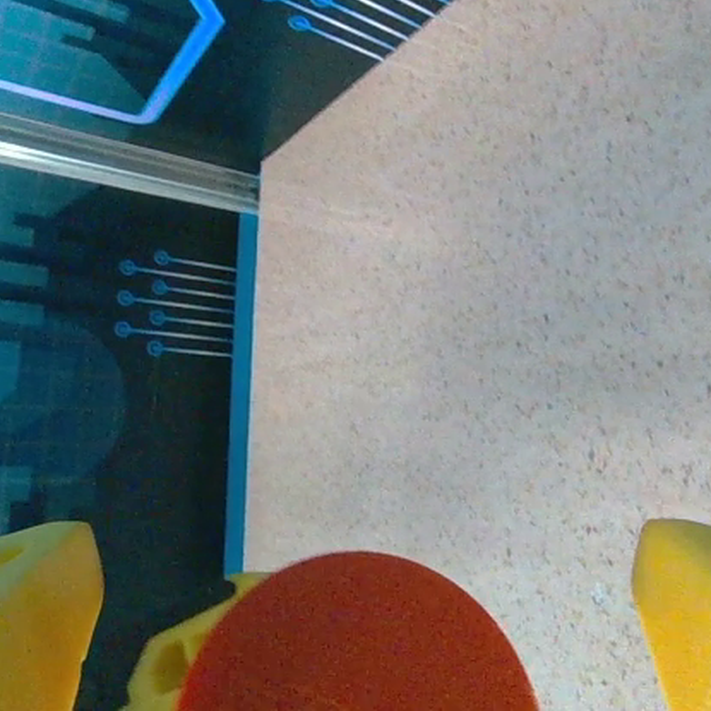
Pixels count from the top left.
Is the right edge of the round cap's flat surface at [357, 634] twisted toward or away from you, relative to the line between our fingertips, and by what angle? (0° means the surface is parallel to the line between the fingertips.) 0°
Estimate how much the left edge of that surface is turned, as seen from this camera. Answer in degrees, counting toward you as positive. 0
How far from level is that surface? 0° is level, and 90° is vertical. 61°
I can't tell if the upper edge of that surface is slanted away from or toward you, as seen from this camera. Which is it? Away from me
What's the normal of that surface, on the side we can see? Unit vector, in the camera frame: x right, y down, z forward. (-0.01, -0.60, -0.80)
